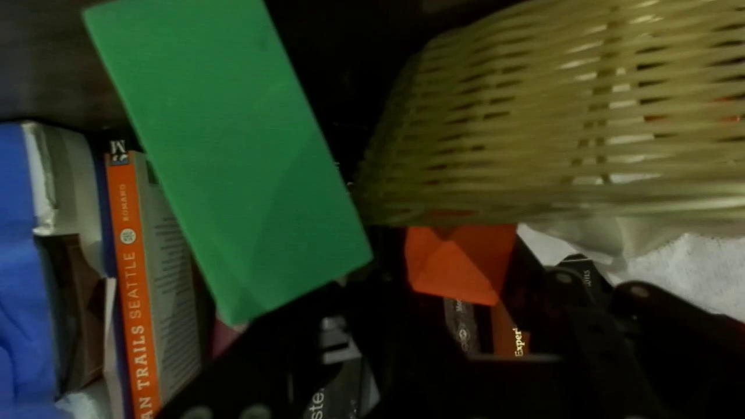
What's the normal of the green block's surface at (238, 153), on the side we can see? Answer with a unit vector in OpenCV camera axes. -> x=0.26, y=0.03, z=-0.97
